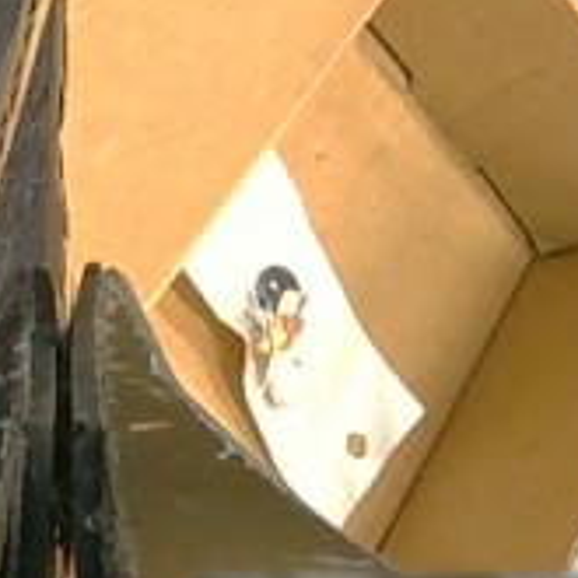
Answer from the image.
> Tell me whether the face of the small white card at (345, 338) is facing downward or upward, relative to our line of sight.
Up
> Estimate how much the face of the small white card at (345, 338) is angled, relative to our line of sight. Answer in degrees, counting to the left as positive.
-47
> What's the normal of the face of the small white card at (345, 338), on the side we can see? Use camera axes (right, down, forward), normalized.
(0.70, -0.18, -0.69)
